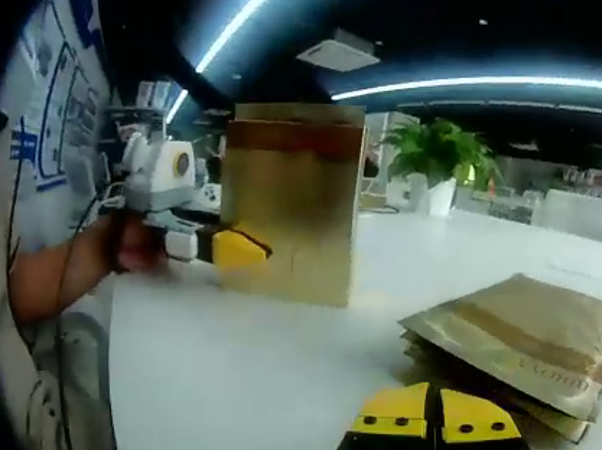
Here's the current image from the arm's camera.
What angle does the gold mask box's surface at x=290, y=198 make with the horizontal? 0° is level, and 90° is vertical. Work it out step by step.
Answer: Normal (right, down, forward): [-0.30, 0.19, -0.93]
Up: [0.05, -0.98, -0.18]
Result: 88 degrees
